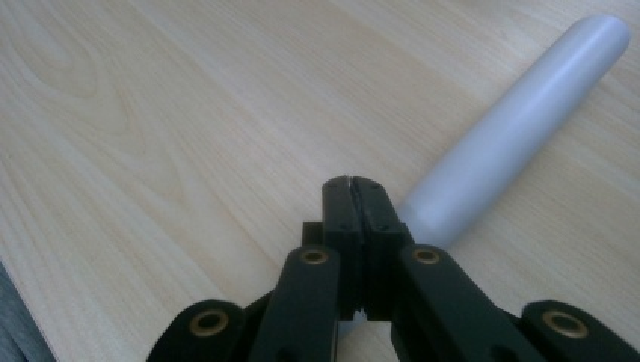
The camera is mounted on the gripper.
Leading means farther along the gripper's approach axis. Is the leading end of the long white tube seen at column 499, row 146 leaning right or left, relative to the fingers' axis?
Right
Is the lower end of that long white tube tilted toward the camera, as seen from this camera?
Yes
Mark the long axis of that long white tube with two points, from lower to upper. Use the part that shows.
column 415, row 240 and column 616, row 18
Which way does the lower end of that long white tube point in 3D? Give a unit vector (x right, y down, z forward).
x=-0.71, y=0.68, z=-0.20
